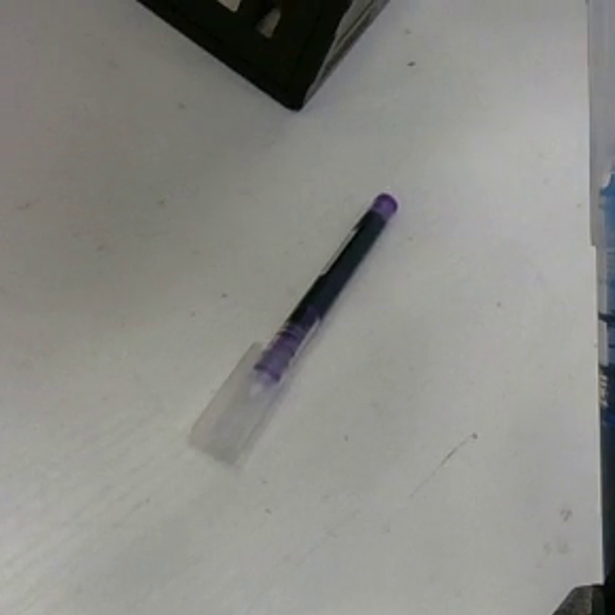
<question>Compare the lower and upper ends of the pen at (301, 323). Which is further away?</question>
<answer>upper</answer>
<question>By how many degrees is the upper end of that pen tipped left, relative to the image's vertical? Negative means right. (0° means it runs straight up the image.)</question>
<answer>-36</answer>
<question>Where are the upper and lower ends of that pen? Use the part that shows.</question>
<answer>(392, 196) and (209, 452)</answer>
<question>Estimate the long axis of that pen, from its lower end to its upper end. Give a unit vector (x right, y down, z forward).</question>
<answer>(0.45, -0.64, 0.62)</answer>
